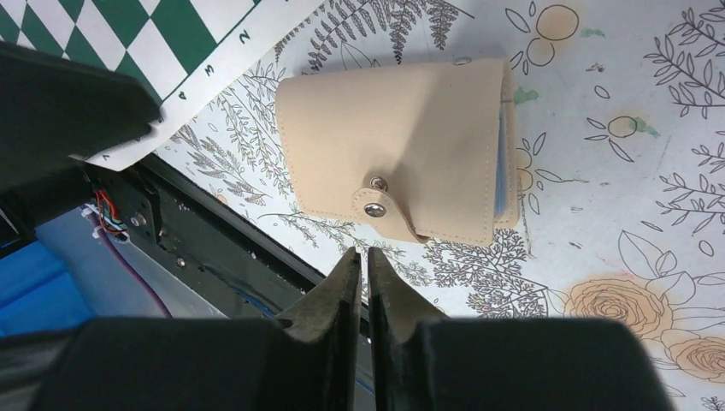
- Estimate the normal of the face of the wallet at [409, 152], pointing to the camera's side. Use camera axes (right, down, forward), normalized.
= x=-0.50, y=0.46, z=-0.74
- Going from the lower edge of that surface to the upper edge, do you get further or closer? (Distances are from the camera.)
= closer
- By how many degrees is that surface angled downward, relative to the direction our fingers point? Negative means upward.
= -18
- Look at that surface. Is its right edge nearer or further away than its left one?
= nearer
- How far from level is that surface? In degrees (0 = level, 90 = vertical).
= 3 deg
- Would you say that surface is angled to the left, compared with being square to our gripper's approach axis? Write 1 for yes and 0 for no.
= 1
